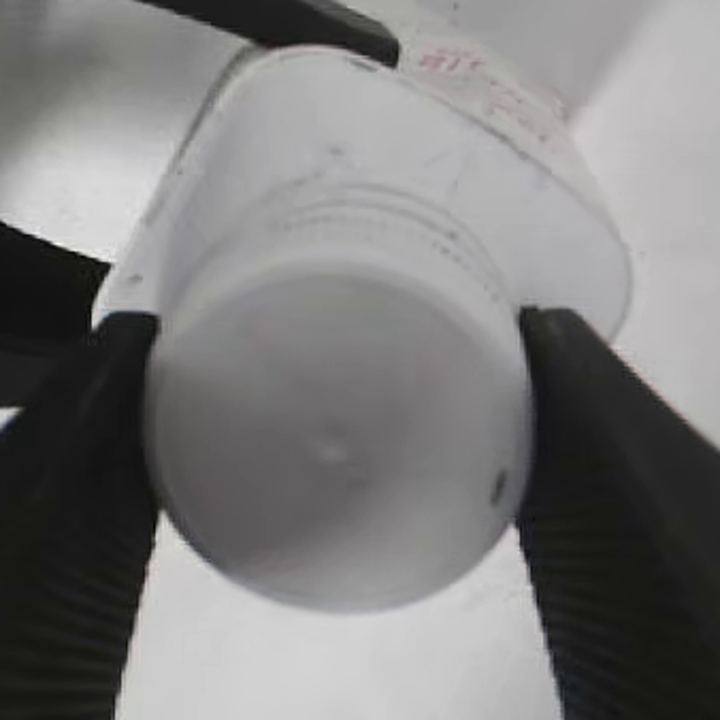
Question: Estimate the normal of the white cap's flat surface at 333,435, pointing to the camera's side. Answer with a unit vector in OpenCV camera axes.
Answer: [0.00, 0.39, -0.92]

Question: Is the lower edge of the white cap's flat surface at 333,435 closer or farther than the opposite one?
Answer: farther

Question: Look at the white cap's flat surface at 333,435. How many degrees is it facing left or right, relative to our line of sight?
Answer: 2° left

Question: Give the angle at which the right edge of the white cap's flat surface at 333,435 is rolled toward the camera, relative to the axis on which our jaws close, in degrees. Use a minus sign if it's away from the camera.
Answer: 2

